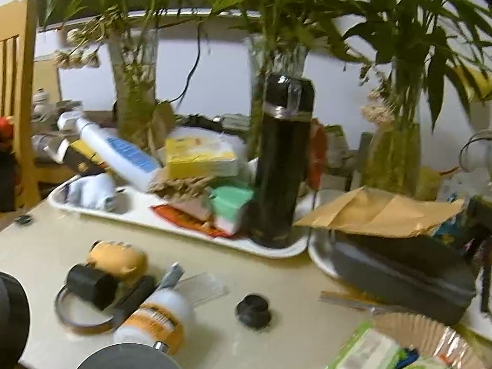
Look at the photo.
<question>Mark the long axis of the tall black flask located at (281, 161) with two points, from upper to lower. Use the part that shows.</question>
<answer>(293, 76) and (263, 246)</answer>
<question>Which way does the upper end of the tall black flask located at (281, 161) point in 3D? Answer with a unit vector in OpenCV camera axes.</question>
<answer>x=0.15, y=-0.90, z=-0.41</answer>
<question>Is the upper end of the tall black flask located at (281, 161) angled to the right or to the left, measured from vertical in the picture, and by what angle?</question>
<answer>10° right</answer>
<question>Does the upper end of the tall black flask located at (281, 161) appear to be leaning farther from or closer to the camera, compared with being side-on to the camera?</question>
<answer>closer</answer>
